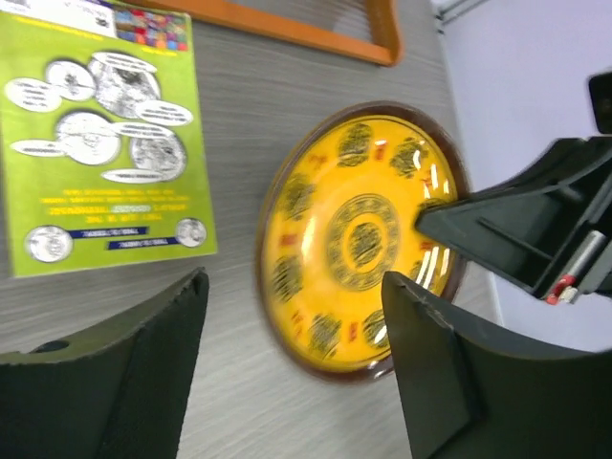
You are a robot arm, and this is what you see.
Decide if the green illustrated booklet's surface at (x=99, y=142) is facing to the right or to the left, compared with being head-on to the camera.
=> to the right
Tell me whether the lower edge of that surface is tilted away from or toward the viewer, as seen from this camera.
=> toward the viewer
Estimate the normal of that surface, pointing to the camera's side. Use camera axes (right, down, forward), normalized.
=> x=0.64, y=-0.15, z=-0.75
